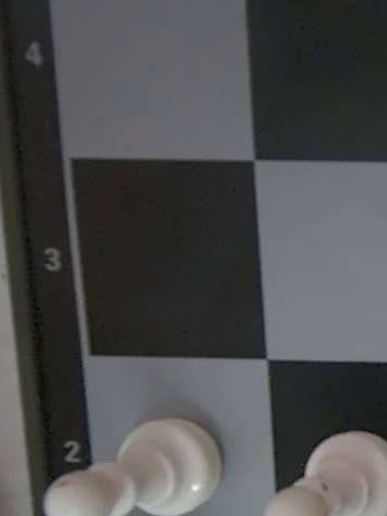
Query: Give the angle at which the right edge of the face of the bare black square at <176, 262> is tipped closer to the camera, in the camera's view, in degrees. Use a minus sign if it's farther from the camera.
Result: 37
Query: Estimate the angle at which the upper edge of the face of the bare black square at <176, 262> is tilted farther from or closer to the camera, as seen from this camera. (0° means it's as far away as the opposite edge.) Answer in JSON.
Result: {"direction": "closer", "degrees": 2}
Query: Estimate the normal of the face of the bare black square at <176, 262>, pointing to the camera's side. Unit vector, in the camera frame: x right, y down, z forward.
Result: [-0.59, 0.03, -0.81]
